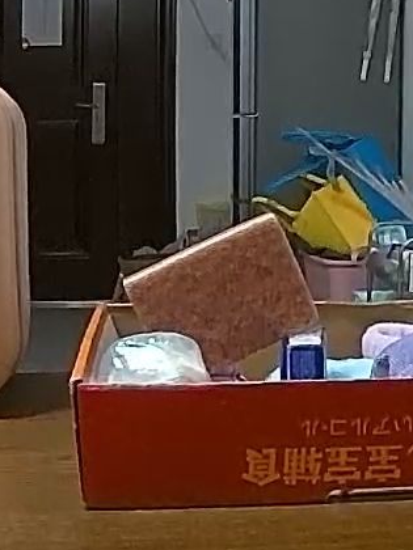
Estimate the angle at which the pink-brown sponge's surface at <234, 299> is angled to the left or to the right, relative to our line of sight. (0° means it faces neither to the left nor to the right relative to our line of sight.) to the right by 9 deg
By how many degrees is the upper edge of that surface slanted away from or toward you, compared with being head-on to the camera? toward me by 11 deg
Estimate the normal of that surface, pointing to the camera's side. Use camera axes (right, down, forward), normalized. x=0.13, y=0.17, z=-0.98
